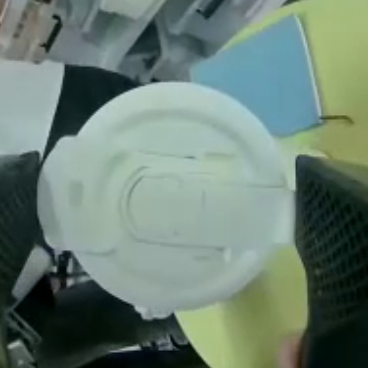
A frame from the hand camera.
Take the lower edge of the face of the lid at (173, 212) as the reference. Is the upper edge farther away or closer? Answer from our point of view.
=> Closer.
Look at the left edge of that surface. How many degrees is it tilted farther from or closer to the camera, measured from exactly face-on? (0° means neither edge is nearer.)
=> 0°.
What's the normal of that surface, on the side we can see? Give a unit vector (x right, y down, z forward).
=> x=0.03, y=0.29, z=-0.96
